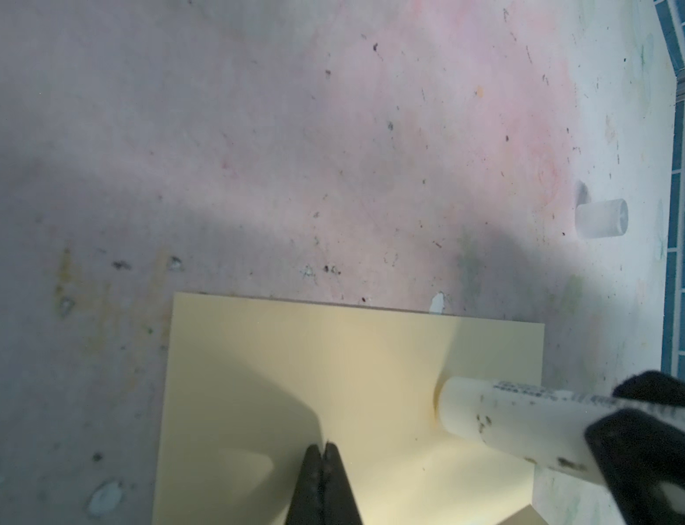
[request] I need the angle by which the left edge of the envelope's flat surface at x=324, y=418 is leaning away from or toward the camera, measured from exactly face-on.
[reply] Toward by 36 degrees.
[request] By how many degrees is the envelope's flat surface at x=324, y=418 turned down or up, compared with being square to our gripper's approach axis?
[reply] Up by 25 degrees.
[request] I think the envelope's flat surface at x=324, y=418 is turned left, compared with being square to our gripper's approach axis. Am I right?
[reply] No.
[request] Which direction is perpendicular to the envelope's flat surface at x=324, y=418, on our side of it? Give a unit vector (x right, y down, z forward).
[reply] [0.60, -0.04, -0.80]
